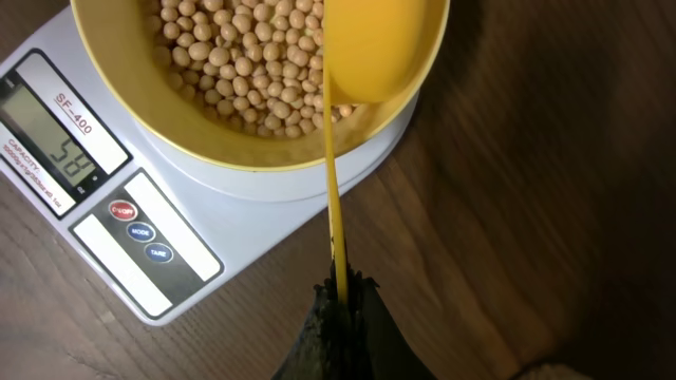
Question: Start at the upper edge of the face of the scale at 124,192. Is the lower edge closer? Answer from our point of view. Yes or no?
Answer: No

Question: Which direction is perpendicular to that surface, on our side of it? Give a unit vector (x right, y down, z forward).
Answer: [-0.02, 0.20, -0.98]

